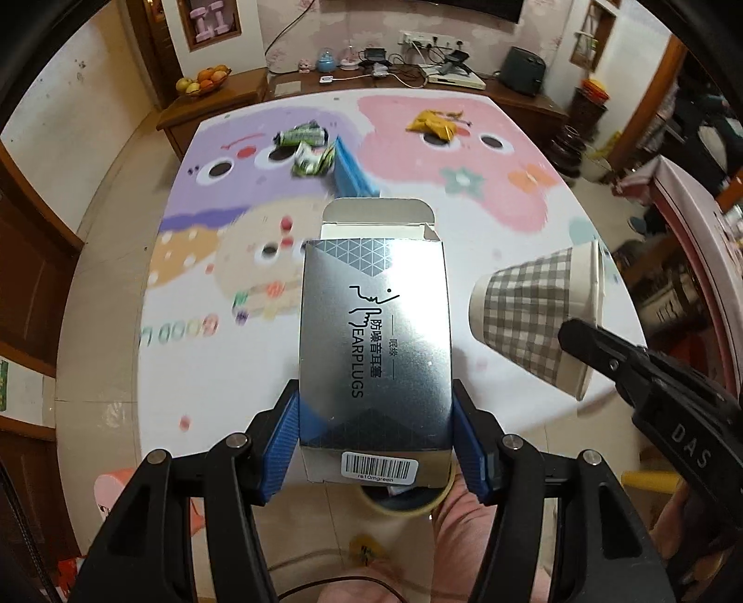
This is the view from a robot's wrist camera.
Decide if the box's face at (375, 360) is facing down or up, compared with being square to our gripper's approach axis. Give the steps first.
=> Normal (right, down, forward): x=-0.03, y=-0.22, z=-0.97
Fingers: x=-0.02, y=-0.22, z=0.97
Result: Up.
